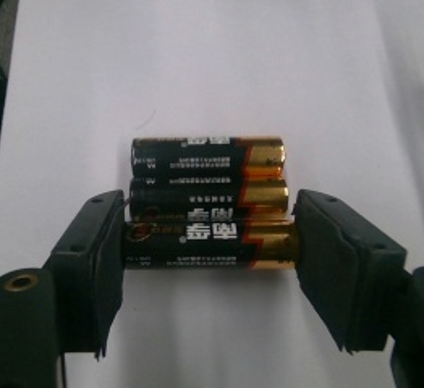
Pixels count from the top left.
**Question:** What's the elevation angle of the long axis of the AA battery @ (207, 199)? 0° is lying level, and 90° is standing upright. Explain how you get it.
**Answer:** Ends: left (130, 198); right (287, 199)
Axis, right to left (right, down, forward): [-1.00, -0.01, -0.06]
Up: [0.08, -0.30, -0.95]
Result: 1°

